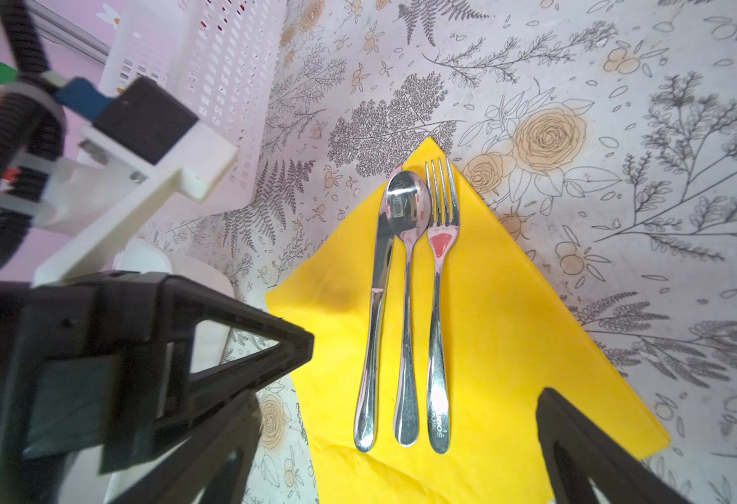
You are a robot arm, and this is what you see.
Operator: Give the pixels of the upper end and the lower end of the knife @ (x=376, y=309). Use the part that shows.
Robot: (x=388, y=190) and (x=362, y=452)
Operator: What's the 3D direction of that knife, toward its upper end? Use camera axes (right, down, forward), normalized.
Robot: (0.11, -0.98, 0.17)
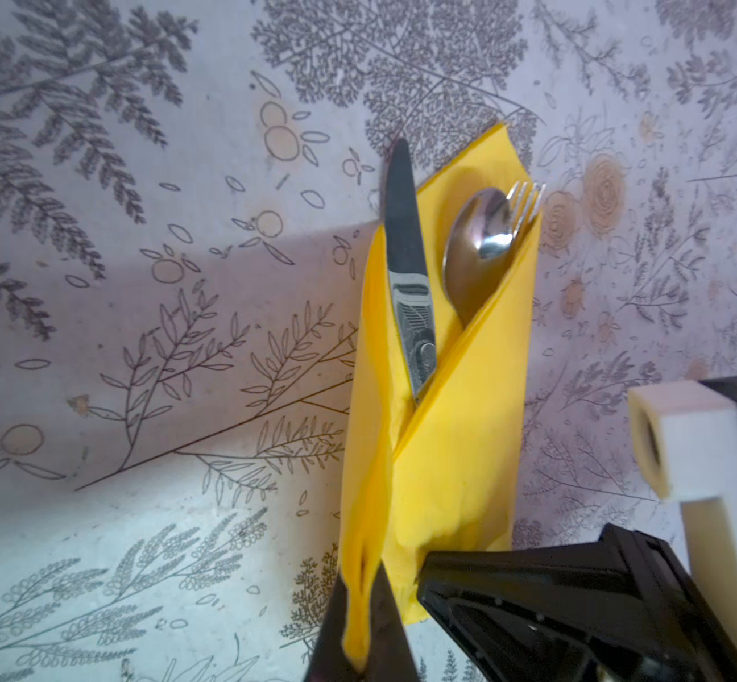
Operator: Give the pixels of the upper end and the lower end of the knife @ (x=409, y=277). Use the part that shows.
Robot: (x=390, y=141) and (x=426, y=400)
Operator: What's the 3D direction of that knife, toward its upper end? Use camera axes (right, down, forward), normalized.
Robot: (-0.16, -0.98, -0.10)
